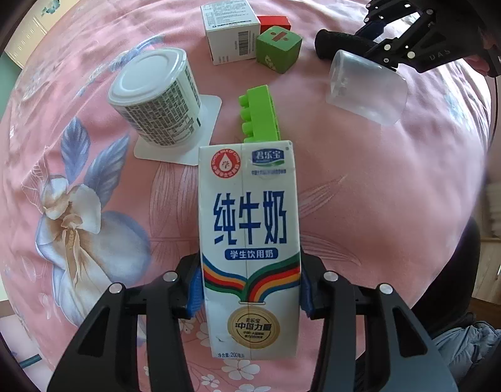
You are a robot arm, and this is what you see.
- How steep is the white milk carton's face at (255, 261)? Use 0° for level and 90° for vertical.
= 3°
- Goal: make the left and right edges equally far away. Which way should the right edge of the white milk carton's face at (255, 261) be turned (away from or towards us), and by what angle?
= Turn it 2° away from us
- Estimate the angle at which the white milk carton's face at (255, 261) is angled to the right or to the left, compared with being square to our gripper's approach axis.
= 4° left
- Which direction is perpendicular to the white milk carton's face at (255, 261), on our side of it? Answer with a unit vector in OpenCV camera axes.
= x=-0.06, y=-0.13, z=-0.99
